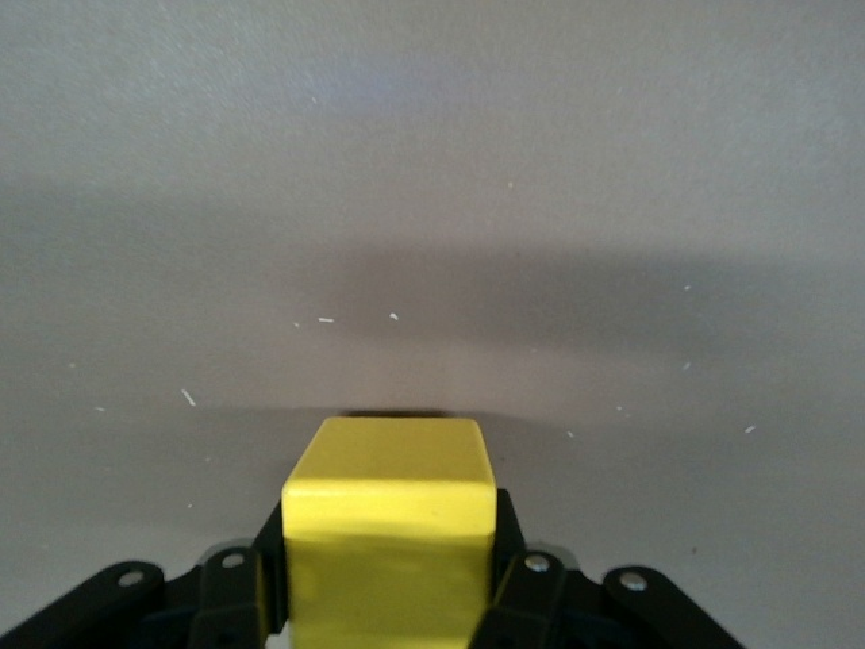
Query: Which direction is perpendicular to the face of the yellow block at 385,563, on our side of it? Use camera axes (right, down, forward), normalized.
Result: (0.00, 0.10, -0.99)
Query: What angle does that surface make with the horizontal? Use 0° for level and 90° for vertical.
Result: 10°
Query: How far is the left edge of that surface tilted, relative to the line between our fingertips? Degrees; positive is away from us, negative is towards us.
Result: 0
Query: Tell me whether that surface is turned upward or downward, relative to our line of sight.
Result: downward
